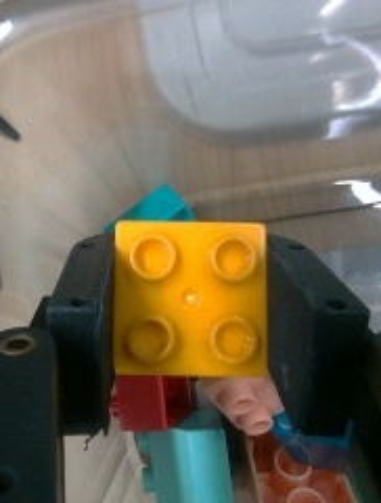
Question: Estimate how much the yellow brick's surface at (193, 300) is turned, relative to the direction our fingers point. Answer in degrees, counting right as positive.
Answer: -2

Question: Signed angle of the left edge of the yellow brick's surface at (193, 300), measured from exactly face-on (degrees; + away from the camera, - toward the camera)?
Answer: -5

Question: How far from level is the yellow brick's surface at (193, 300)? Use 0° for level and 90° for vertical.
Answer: 4 degrees.

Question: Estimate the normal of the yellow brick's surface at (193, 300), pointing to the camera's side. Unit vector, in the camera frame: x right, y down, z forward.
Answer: (0.08, -0.06, -1.00)

